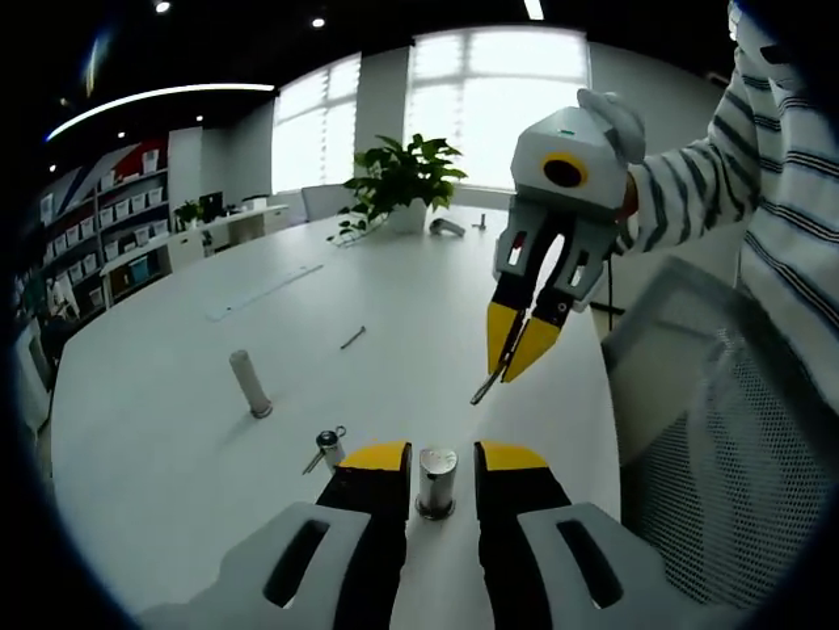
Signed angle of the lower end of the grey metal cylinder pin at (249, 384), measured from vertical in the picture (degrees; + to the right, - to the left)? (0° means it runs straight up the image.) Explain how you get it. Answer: Ends: lower (265, 416); upper (235, 351)
Result: 25
